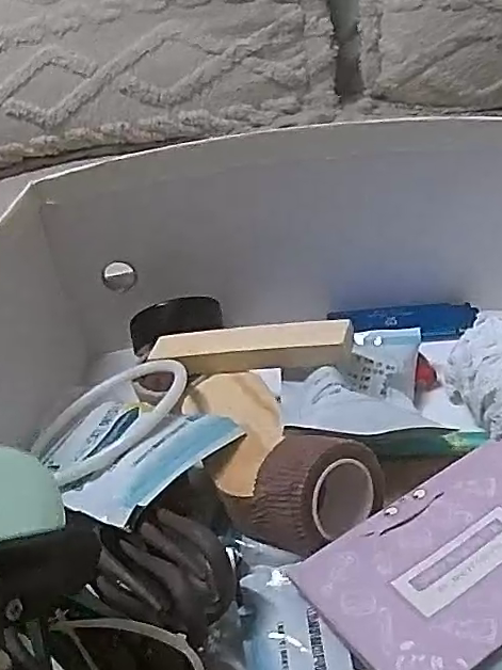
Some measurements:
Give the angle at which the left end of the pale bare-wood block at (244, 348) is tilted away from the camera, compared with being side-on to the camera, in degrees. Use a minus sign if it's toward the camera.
25
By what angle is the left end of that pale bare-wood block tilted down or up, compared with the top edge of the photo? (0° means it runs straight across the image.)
Down by 3°
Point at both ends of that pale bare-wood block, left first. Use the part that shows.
(138, 356) and (352, 344)
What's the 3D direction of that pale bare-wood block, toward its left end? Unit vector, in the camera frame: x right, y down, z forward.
x=-0.92, y=0.03, z=0.40
